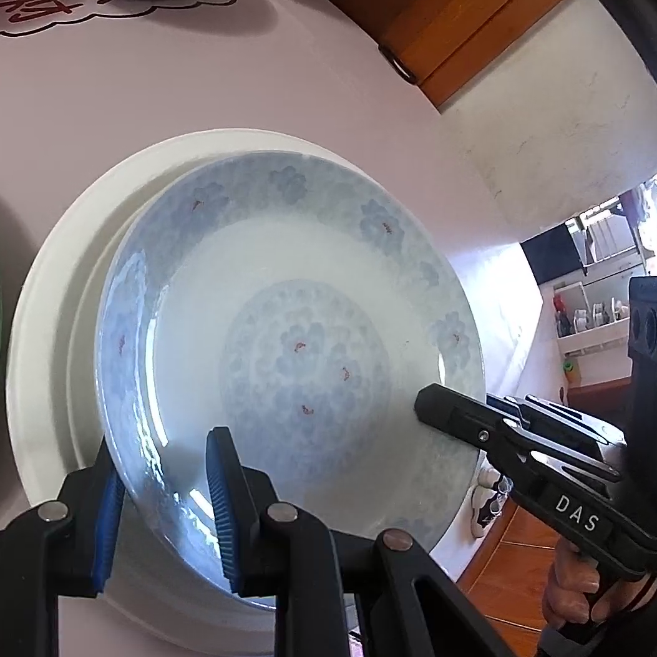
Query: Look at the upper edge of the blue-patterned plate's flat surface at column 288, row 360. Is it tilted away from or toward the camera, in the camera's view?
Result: Away
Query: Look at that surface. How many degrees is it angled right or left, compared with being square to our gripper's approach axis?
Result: Right by 11 degrees
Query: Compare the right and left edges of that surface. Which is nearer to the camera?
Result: Left
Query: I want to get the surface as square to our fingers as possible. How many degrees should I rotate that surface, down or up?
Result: Turn it down by 26 degrees
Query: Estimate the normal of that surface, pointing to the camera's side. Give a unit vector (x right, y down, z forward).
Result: [0.57, -0.21, -0.80]
